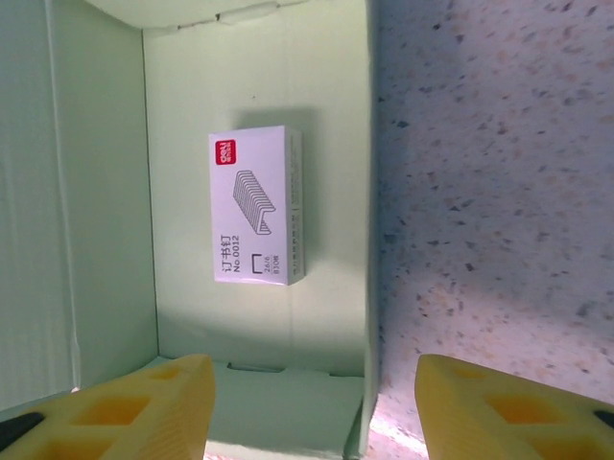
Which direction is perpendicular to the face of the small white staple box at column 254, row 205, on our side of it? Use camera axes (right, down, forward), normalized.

(-0.31, 0.07, -0.95)

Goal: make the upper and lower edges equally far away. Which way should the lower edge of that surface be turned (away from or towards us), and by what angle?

Turn it towards us by 1 deg

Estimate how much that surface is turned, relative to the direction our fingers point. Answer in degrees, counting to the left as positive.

19

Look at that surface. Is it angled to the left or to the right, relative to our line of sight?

Left

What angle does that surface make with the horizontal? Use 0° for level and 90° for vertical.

2 deg

